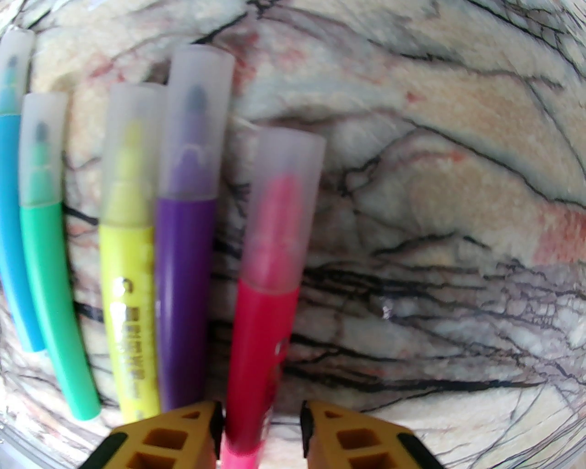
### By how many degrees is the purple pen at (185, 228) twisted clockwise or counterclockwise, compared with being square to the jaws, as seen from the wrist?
6 degrees clockwise

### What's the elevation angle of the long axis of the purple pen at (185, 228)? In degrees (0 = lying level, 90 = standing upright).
3 degrees

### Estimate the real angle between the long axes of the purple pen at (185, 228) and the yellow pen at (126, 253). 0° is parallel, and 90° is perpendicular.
2 degrees

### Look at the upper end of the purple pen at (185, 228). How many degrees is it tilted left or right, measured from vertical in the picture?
3 degrees right

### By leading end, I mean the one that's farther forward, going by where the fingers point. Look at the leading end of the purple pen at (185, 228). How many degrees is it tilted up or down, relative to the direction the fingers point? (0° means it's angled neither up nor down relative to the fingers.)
75 degrees up

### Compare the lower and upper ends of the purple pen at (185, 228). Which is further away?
lower

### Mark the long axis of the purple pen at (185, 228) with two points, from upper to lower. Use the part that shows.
(205, 45) and (187, 412)

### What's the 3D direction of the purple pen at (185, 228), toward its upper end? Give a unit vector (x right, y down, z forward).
[0.12, -0.97, -0.19]

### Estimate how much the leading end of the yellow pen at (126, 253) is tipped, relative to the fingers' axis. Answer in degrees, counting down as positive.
-73

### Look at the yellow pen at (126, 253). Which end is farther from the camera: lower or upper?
lower

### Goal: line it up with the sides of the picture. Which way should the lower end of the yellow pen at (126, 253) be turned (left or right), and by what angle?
0 degrees

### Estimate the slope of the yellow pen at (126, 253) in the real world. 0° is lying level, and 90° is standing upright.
5 degrees

